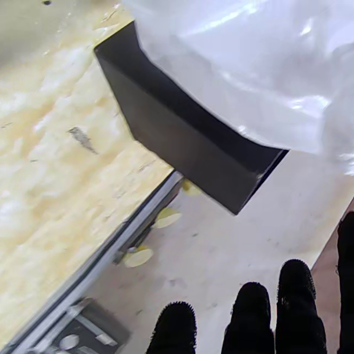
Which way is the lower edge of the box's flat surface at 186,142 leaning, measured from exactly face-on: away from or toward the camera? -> Away from the camera.
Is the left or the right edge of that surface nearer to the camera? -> The right edge.
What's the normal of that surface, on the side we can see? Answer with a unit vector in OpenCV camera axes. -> x=-0.66, y=0.72, z=-0.20
